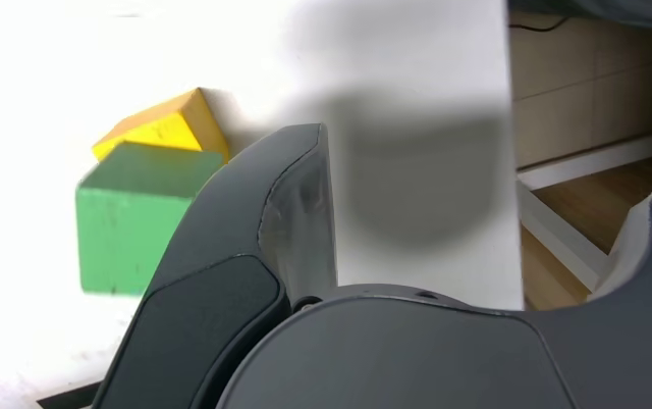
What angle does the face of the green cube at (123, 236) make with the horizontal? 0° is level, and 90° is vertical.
10 degrees

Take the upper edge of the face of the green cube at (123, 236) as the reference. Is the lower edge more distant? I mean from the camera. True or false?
true

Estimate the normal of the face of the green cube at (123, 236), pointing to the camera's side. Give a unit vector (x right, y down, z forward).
x=0.06, y=0.34, z=-0.94

